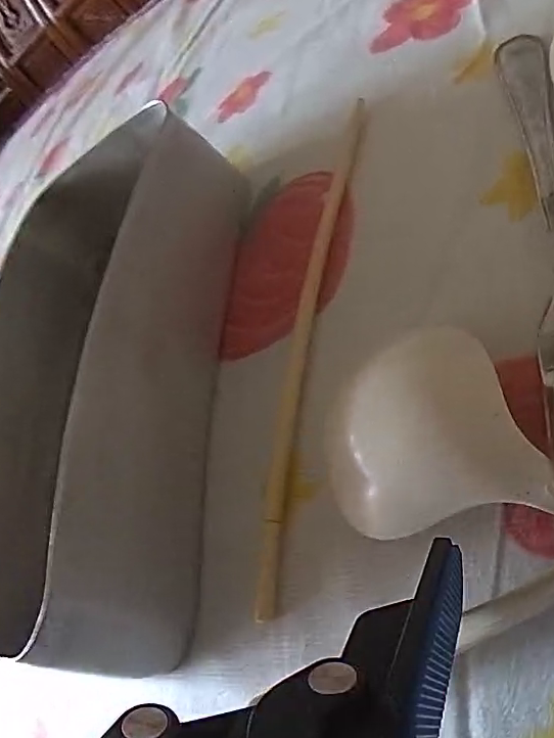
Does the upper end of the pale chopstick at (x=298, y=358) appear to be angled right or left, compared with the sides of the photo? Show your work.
Ends: upper (x=361, y=100); lower (x=263, y=622)
Result: right
